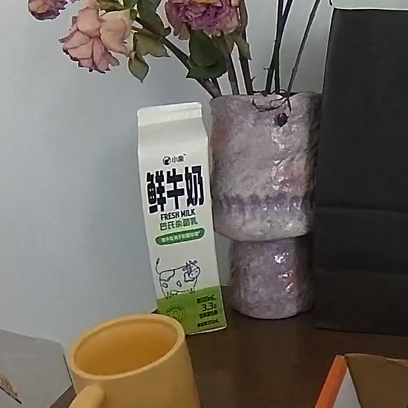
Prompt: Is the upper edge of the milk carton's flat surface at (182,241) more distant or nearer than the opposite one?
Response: nearer

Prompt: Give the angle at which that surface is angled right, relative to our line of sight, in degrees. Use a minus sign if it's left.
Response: 7

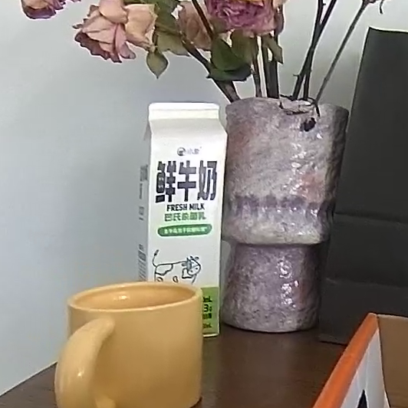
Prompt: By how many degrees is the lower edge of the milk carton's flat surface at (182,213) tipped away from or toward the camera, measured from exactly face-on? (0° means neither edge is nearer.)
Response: 2 deg away from the camera

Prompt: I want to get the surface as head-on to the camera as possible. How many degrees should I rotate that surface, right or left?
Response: turn it 12 deg left

